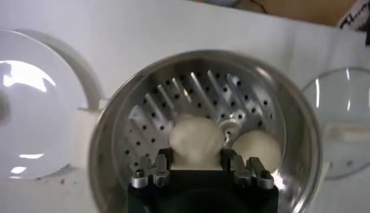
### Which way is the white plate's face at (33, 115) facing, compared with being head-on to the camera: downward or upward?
down

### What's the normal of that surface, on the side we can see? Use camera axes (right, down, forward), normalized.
(0.03, 0.20, -0.98)

